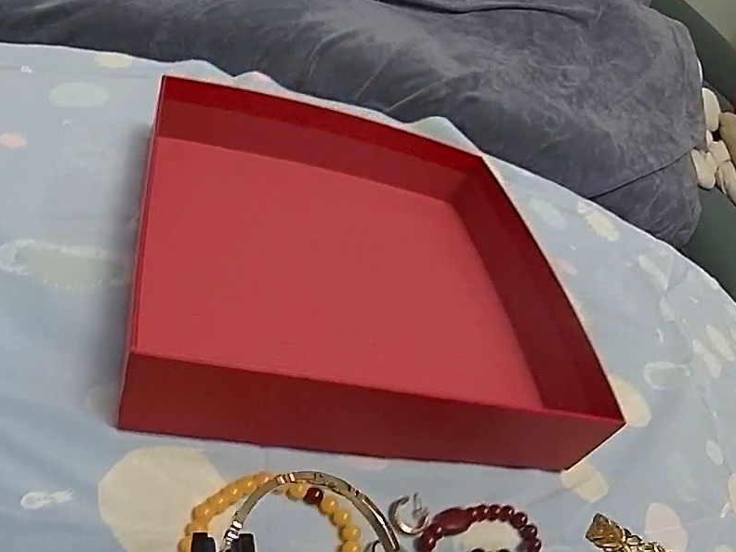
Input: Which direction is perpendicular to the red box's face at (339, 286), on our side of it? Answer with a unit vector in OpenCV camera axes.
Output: x=0.41, y=-0.71, z=-0.58
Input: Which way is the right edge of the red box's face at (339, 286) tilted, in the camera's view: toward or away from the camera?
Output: away
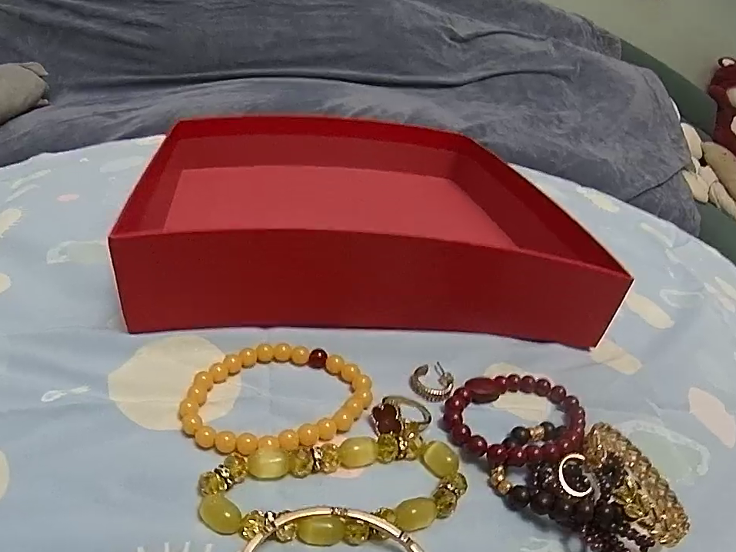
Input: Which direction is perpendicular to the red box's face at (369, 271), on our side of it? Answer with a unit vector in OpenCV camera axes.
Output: x=0.21, y=0.52, z=-0.83
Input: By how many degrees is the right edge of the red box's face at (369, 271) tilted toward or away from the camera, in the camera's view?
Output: 14° away
